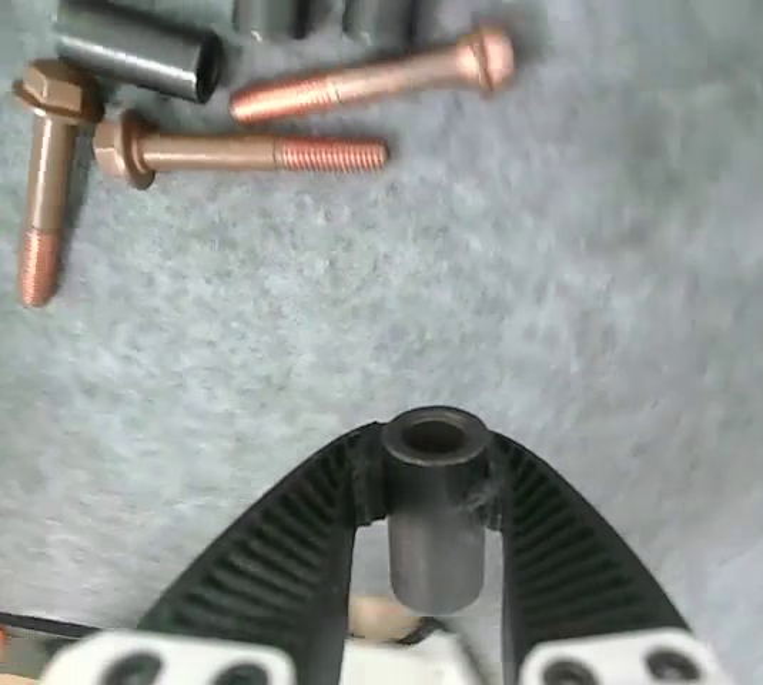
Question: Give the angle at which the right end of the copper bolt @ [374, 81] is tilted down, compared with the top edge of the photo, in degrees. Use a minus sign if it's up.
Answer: -11

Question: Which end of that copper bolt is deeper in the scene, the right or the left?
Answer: The left end.

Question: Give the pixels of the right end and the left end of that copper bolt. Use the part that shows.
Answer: [513, 53] and [231, 110]

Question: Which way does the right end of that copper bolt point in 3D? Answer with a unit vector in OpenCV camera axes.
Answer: (0.95, -0.13, -0.30)

